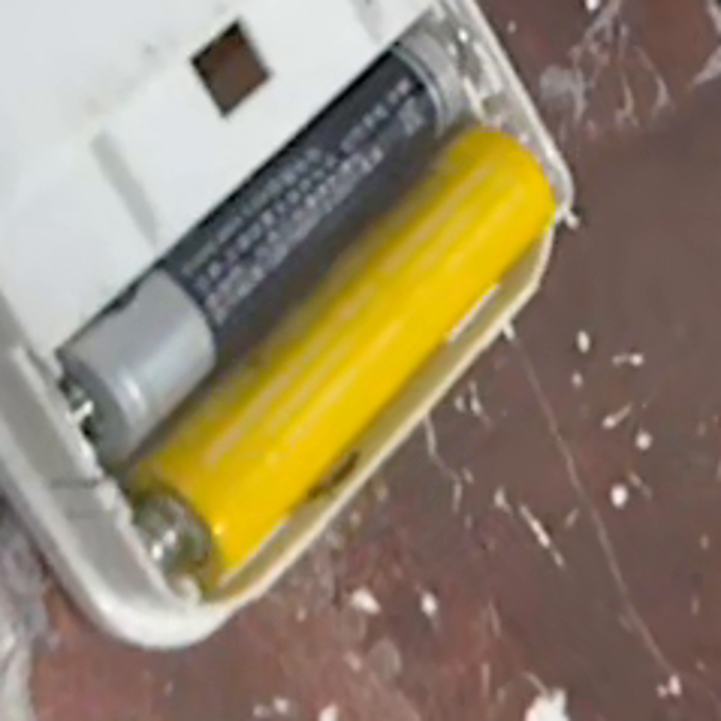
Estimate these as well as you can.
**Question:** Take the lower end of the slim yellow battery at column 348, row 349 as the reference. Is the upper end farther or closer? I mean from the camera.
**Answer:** Farther.

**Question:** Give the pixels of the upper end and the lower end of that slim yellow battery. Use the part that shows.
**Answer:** column 531, row 150 and column 161, row 551

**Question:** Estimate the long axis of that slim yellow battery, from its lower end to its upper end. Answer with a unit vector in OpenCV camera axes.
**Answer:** (0.60, -0.60, 0.53)

